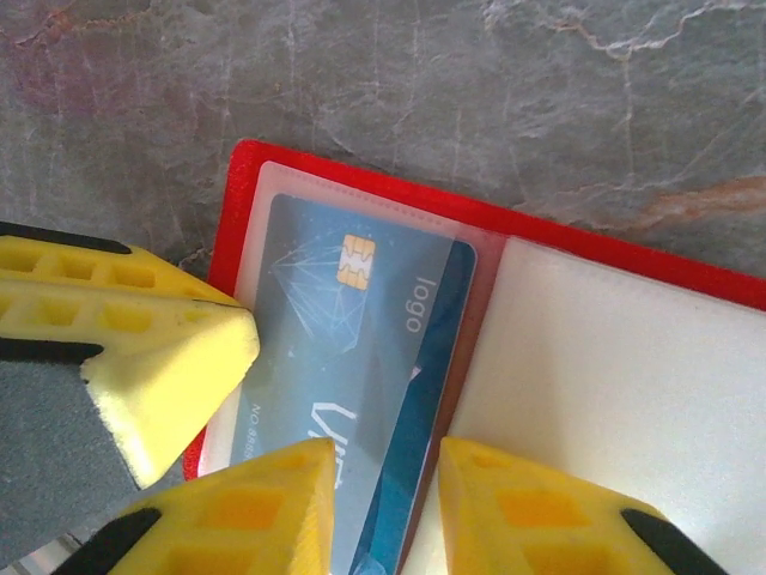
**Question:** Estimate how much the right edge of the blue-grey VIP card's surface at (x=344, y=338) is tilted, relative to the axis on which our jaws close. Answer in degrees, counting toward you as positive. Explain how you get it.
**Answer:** Normal (right, down, forward): [-0.46, 0.03, -0.89]
Line between the fingertips: [1.00, 0.00, -0.01]
Result: 27

